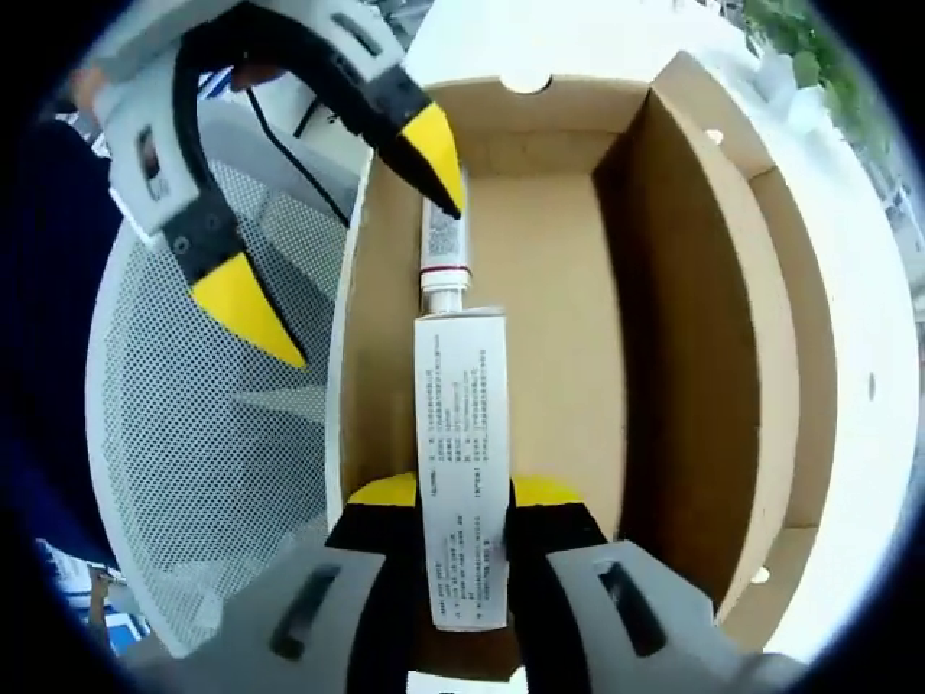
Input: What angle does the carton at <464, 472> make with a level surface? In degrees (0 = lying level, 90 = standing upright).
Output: 3 deg
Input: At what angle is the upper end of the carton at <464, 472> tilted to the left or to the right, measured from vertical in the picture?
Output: 2 deg to the left
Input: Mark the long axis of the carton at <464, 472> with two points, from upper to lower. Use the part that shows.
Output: <460, 309> and <469, 631>
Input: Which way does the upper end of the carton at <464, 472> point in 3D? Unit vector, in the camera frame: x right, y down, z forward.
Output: (-0.03, -0.99, 0.13)
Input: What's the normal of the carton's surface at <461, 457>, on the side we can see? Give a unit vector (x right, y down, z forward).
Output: (-0.11, -0.12, -0.99)
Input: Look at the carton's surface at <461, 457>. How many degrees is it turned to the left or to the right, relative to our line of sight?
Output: 7 deg to the left
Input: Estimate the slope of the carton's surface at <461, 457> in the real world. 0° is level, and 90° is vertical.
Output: 6 deg
